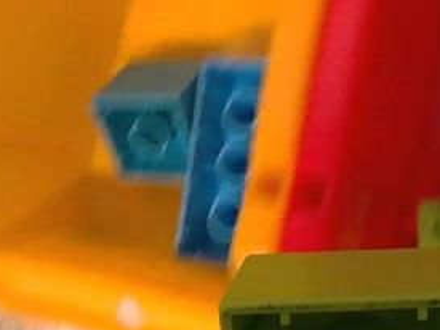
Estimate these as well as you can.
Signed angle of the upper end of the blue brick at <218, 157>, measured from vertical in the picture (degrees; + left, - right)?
-8

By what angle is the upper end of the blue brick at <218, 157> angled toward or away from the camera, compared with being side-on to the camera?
Away from the camera by 4°

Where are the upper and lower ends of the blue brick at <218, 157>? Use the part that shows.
<233, 56> and <203, 259>

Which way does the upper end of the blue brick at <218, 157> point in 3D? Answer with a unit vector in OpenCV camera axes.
[0.14, -0.99, 0.06]

